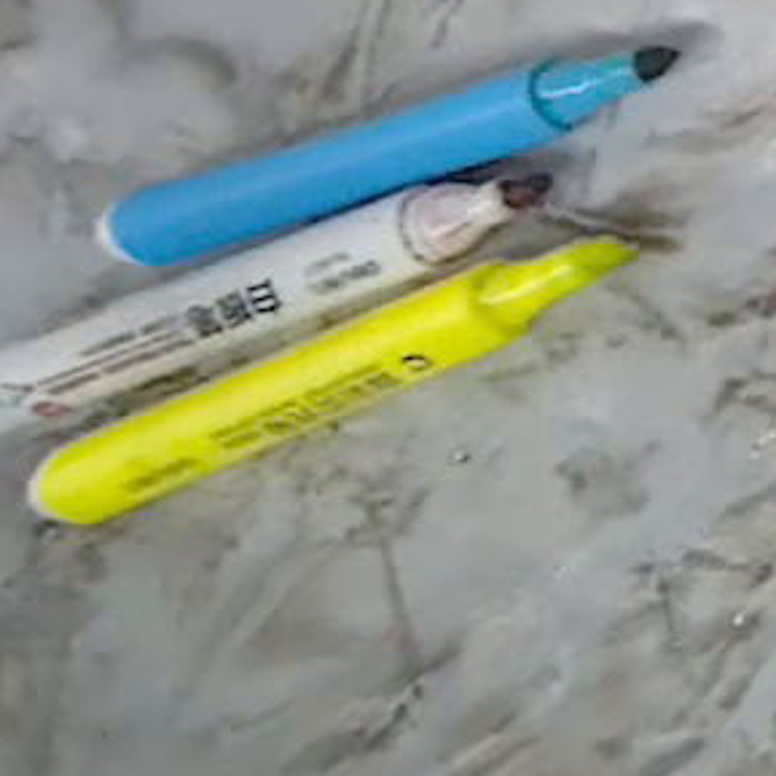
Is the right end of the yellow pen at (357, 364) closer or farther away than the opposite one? Closer.
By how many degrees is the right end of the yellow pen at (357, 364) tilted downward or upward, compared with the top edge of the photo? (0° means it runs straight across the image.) Upward by 24°.
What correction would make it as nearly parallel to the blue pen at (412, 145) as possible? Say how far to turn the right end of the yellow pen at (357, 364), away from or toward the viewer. Turn it toward the viewer by 2°.
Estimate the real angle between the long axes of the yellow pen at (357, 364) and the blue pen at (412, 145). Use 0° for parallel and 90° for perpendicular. 5°.
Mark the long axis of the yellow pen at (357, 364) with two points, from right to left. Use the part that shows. (630, 243) and (33, 507)
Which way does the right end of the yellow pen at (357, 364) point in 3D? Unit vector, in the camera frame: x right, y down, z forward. x=0.72, y=-0.28, z=-0.64
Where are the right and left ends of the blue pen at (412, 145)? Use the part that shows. (676, 56) and (105, 248)
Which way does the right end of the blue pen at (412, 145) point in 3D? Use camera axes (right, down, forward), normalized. x=0.73, y=-0.19, z=-0.66
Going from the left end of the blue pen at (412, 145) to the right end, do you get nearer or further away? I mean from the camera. Nearer.
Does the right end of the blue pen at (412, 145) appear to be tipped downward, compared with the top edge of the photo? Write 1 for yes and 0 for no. 0
